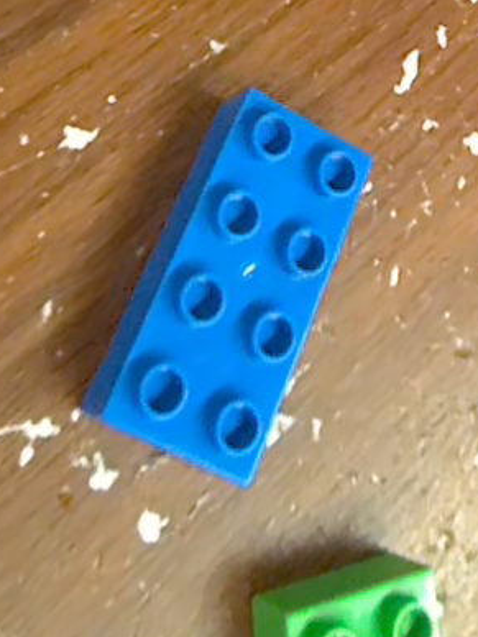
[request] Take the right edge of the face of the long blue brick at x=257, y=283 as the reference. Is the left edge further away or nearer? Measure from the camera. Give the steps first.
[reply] Normal (right, down, forward): [0.31, 0.01, -0.95]
Result: nearer
